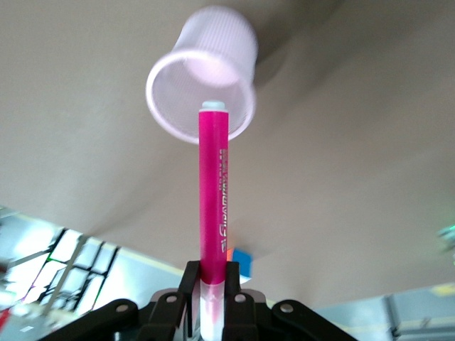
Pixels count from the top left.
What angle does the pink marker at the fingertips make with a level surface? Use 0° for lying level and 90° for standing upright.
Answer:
40 deg.
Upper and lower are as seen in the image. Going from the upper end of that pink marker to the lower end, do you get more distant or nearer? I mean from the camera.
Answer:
More distant.
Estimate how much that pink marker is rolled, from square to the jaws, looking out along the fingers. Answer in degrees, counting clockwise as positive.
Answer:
2
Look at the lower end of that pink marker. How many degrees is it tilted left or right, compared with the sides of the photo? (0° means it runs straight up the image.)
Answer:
0 deg.
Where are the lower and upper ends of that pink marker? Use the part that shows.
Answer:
(213, 340) and (213, 101)
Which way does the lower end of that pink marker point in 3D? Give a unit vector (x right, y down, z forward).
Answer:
x=-0.01, y=0.99, z=0.17
